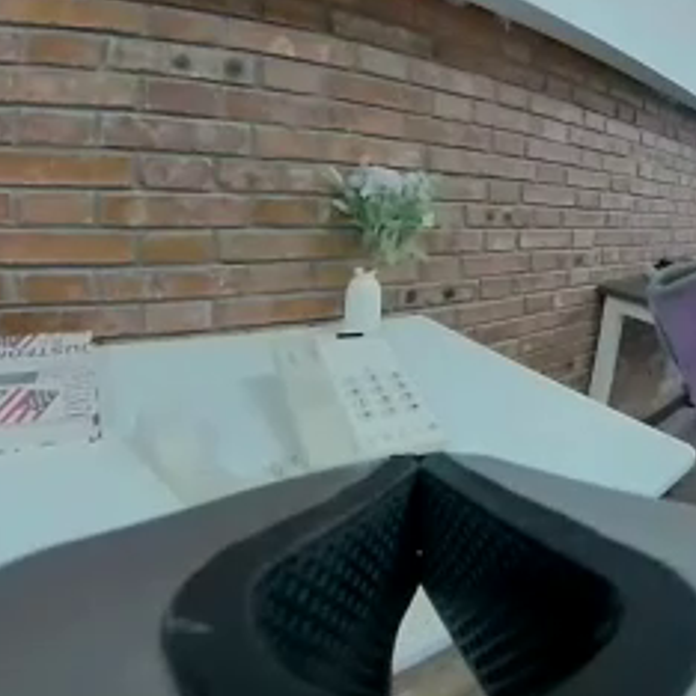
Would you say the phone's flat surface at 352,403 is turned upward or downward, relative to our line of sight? up
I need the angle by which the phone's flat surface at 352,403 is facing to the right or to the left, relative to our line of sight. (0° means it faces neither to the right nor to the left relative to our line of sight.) 8 degrees right
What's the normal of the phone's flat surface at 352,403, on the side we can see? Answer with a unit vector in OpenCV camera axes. x=0.10, y=-0.80, z=-0.59
